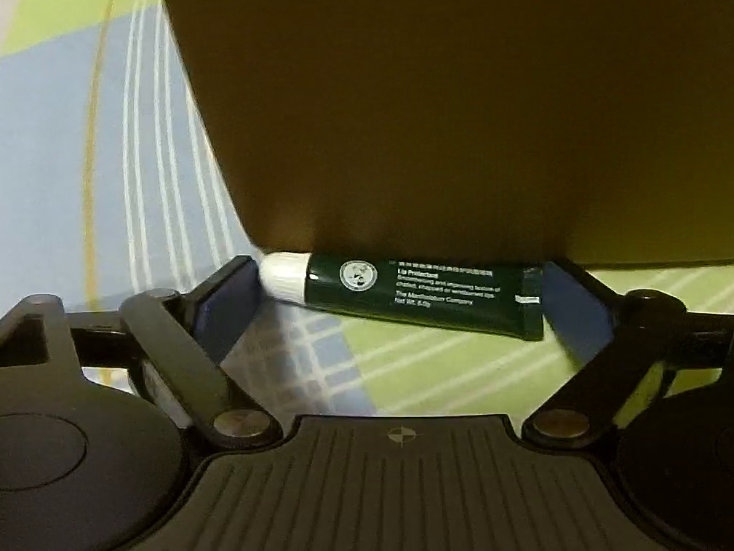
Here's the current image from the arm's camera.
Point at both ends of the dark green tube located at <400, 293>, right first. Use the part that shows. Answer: <547, 304> and <254, 273>
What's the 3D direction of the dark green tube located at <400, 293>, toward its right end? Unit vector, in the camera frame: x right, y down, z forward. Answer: [0.99, 0.12, -0.09]
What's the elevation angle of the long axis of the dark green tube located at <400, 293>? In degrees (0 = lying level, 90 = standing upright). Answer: 1°
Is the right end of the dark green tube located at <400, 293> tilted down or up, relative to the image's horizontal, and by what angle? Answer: Down by 6°
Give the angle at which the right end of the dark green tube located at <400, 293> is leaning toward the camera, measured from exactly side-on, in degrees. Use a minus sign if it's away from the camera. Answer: 2
